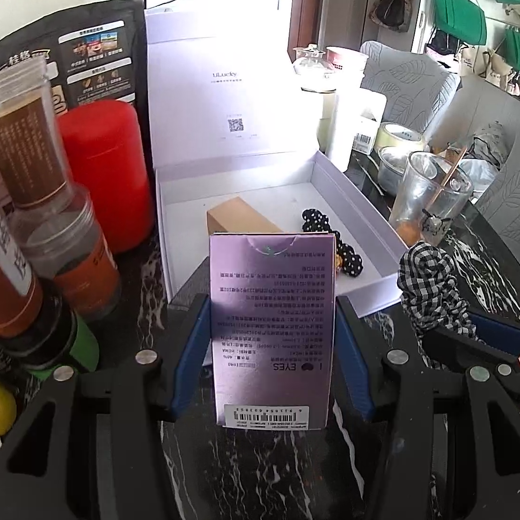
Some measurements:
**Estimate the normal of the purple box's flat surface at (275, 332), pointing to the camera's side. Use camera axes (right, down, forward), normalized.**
(-0.09, 0.04, -1.00)

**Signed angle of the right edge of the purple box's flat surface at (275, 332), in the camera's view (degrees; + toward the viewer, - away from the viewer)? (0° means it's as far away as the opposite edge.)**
2

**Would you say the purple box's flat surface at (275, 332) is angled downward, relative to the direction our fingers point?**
no

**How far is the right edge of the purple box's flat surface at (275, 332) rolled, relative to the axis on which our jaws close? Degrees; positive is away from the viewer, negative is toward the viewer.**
-4

